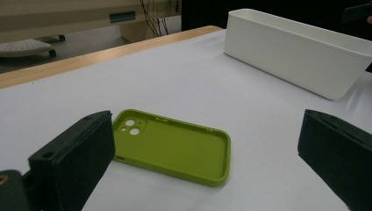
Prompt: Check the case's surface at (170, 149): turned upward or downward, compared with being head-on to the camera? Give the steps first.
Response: Normal (right, down, forward): [0.08, -0.77, -0.63]
Result: Up

